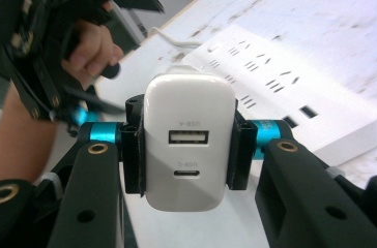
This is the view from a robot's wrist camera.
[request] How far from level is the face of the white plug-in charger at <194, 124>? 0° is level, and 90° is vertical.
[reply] 66 degrees.
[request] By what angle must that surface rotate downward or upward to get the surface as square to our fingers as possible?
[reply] Turn it downward by 2 degrees.
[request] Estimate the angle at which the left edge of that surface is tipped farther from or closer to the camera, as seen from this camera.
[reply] Closer to the camera by 7 degrees.
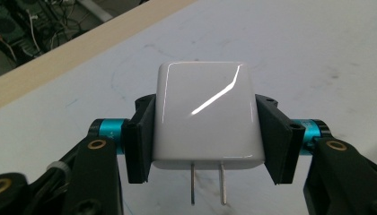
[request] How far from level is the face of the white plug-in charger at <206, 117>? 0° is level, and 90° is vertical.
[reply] 9 degrees.
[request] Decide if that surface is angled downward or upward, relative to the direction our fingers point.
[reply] Upward.
